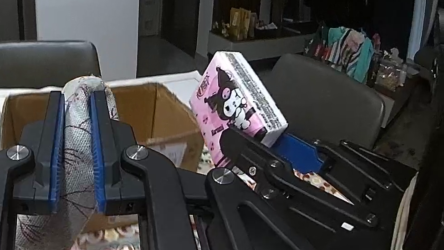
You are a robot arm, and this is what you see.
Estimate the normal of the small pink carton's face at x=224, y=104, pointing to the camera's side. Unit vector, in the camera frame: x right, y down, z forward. [-0.68, -0.01, -0.73]
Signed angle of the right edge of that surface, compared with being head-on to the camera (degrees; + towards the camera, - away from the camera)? 43
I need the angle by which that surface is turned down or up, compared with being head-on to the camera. 4° up
